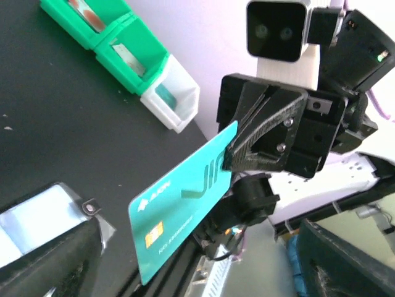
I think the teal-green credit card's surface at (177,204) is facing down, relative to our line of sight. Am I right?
yes
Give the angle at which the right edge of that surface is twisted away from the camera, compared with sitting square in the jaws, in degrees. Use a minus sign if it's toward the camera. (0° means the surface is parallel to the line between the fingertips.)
56
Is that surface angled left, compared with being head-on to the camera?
no
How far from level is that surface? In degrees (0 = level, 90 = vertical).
48°
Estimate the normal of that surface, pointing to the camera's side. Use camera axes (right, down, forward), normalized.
[0.82, 0.33, -0.48]
